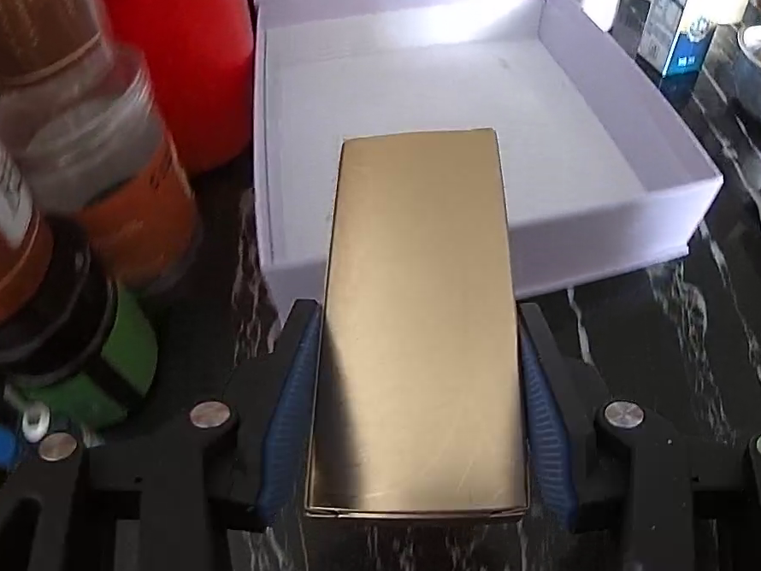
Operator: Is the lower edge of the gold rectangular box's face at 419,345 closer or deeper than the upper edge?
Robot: closer
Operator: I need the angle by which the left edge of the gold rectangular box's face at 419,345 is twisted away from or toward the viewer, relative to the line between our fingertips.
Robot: away by 6°
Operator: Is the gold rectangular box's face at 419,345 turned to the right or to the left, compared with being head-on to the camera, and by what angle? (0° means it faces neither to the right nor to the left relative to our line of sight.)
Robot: left by 4°
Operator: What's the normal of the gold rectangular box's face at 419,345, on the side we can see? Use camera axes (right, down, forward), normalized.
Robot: [-0.13, -0.43, -0.89]
